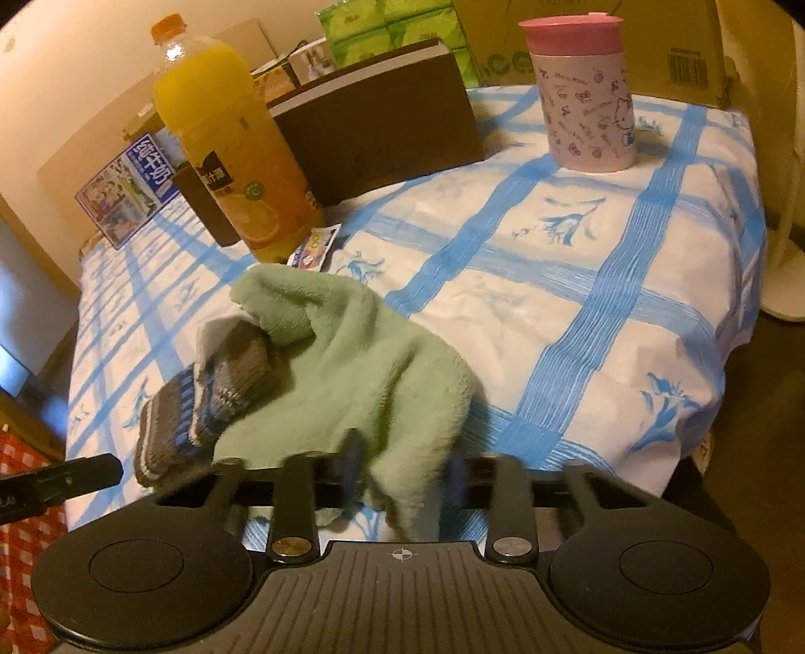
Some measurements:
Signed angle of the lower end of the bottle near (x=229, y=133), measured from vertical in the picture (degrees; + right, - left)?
28
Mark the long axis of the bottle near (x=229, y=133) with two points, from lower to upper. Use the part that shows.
(x=297, y=254) and (x=168, y=15)
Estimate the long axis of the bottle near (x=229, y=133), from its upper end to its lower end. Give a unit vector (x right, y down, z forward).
[0.34, 0.71, 0.61]
